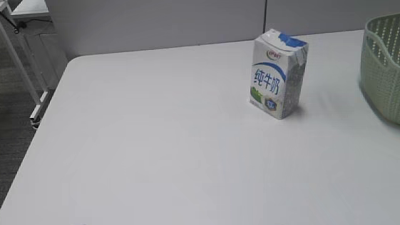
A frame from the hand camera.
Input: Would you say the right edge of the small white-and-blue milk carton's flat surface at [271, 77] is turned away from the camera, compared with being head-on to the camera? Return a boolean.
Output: False
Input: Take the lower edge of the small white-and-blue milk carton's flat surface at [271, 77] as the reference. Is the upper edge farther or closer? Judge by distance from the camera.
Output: Closer
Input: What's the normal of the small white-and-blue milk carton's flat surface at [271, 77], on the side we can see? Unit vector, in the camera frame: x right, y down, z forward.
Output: [-0.76, 0.46, -0.47]
